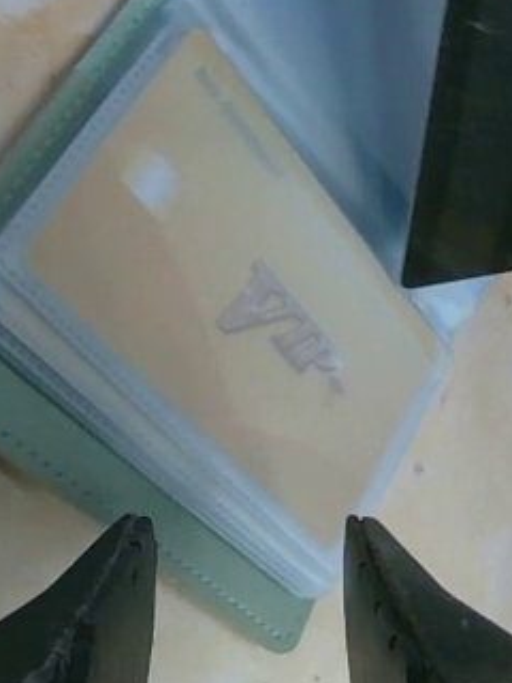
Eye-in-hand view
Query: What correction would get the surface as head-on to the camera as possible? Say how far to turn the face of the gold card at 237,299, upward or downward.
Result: turn it downward by 3 degrees
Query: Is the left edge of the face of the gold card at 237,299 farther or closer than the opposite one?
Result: closer
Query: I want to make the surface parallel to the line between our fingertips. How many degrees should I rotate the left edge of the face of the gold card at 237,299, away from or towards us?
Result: turn it away from us by 40 degrees
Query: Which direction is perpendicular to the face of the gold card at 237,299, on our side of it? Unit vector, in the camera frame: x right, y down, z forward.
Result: x=0.65, y=-0.01, z=-0.76
